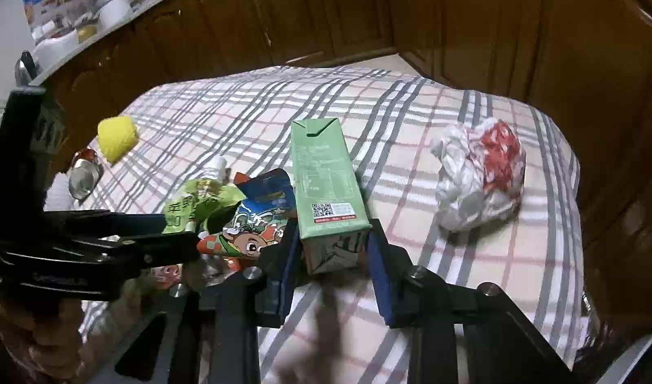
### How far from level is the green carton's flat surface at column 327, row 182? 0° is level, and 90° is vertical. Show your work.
Normal (right, down, forward): [-0.09, -0.60, -0.79]
Up: [-0.22, -0.58, -0.78]
Result: 8°

